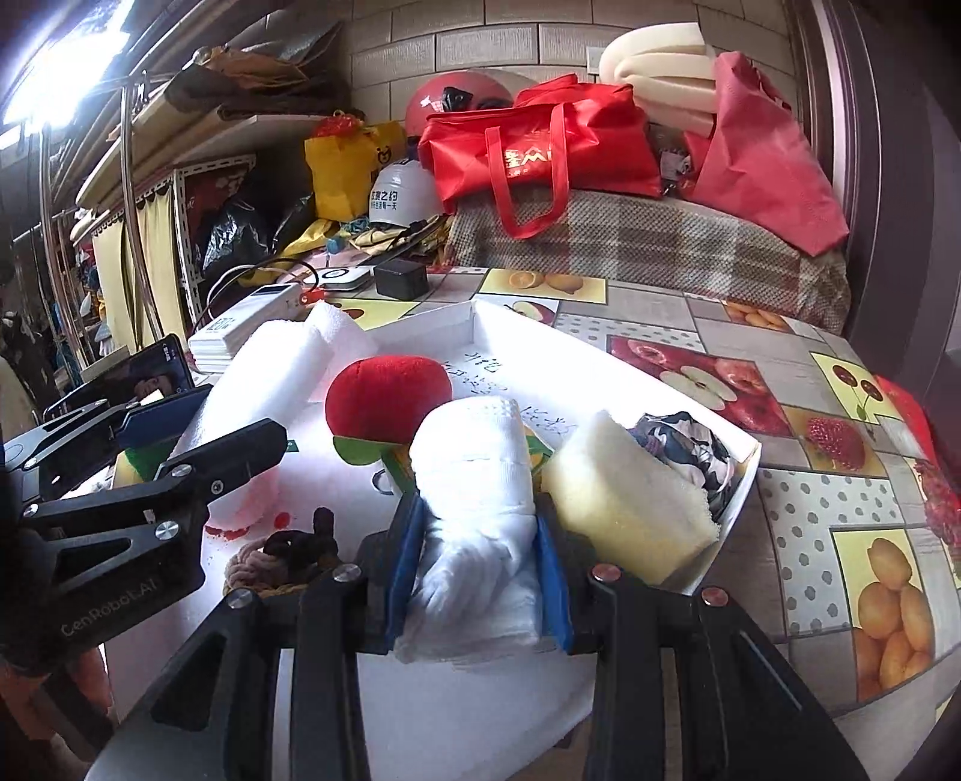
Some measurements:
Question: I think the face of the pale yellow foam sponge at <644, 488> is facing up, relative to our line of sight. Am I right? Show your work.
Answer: Normal (right, down, forward): (0.34, -0.74, -0.58)
Result: Yep.

